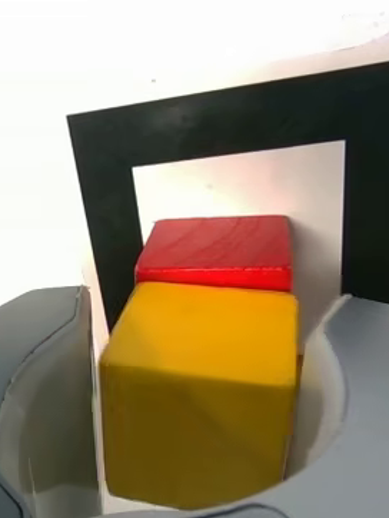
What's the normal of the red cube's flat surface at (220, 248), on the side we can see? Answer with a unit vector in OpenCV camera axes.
x=-0.06, y=-0.91, z=-0.42
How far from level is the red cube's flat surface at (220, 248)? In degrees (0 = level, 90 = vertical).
88°
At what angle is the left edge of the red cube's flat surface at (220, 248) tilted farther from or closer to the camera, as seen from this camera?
Farther from the camera by 6°
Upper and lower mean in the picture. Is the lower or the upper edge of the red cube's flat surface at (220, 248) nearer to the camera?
The lower edge
